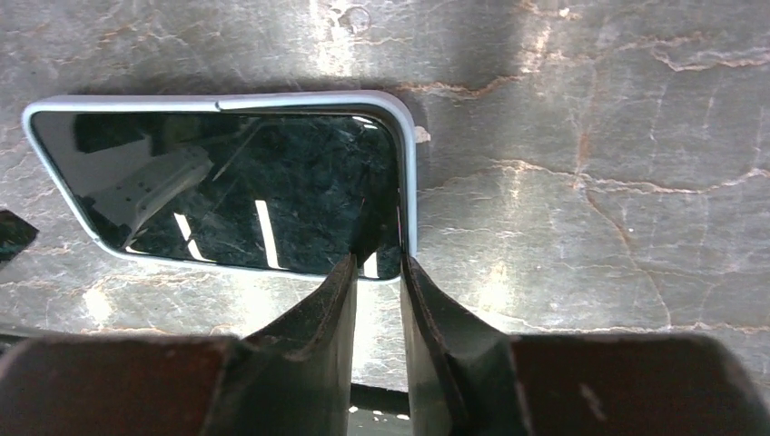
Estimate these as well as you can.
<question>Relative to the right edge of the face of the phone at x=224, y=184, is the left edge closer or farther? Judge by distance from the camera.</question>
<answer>farther</answer>
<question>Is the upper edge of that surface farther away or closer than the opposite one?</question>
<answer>closer</answer>
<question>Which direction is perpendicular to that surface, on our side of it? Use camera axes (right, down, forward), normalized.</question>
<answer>[-0.18, 0.58, -0.79]</answer>
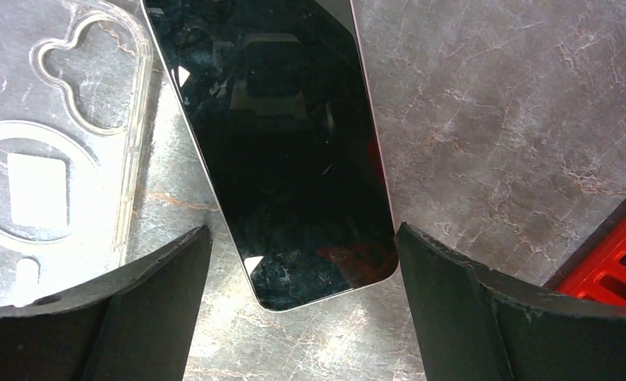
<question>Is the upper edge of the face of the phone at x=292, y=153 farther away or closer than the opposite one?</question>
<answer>closer</answer>
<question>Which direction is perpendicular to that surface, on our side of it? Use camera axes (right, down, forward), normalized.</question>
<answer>[0.15, 0.30, -0.94]</answer>
